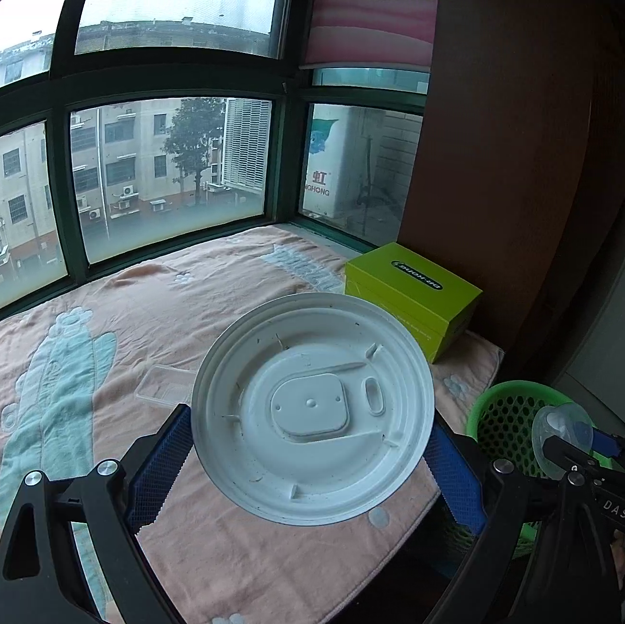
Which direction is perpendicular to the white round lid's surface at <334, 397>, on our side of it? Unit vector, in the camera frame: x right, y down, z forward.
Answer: x=-0.10, y=-0.56, z=-0.82
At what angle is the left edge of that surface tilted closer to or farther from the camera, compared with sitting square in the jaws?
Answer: farther from the camera by 8 degrees
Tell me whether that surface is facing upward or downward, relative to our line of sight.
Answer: upward
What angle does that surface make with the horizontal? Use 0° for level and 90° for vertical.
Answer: 23 degrees
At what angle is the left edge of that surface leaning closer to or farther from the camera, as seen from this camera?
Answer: farther from the camera by 2 degrees
